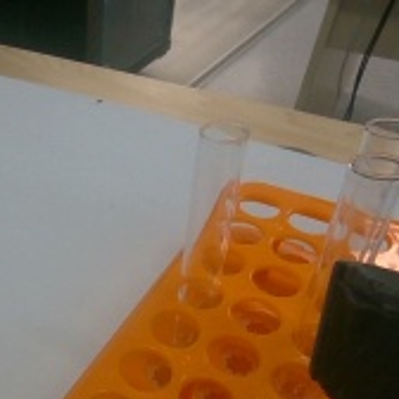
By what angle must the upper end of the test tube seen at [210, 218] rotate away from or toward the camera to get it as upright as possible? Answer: turn it away from the camera by 1 deg
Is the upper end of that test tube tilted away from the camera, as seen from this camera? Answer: no
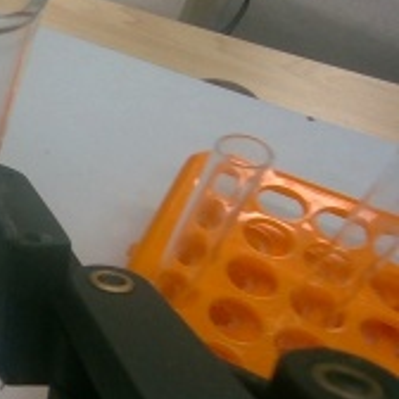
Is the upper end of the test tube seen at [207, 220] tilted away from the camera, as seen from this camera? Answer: yes
